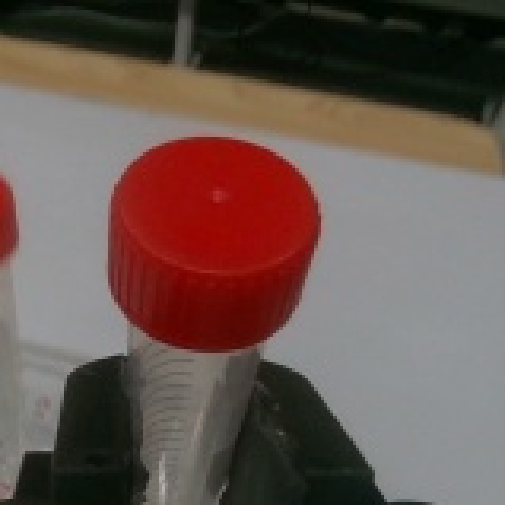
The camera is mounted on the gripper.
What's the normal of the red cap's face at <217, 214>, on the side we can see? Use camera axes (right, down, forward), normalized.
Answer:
(0.13, -0.68, -0.72)
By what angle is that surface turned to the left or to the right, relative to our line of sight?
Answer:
8 degrees to the right
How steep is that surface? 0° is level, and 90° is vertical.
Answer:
8 degrees
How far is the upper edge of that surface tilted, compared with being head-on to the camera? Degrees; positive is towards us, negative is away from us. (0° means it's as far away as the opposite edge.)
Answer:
-46
